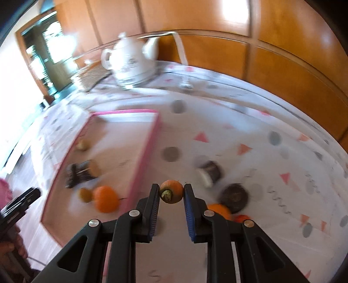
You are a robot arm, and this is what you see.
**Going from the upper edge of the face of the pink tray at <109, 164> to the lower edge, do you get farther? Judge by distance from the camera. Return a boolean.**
false

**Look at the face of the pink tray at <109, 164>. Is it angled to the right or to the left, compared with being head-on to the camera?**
left

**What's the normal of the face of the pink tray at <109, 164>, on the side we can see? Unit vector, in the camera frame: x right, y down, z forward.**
(-0.12, -0.61, -0.78)

